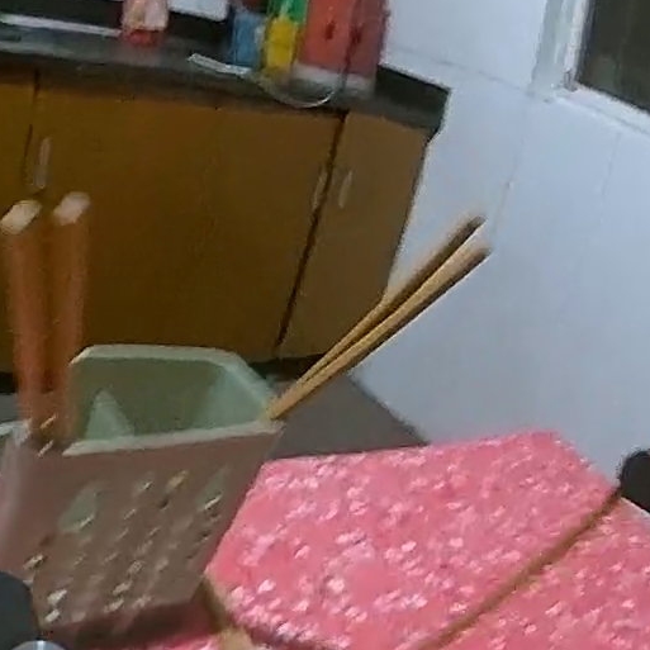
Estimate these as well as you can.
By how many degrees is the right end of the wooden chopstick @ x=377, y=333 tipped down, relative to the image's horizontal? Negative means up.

-38

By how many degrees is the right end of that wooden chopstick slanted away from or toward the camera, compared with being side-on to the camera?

Toward by 15°.

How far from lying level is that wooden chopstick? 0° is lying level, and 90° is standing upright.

60°.

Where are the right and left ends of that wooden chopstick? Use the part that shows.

x=484, y=244 and x=265, y=418

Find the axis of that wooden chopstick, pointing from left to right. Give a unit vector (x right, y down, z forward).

x=0.76, y=-0.57, z=-0.30

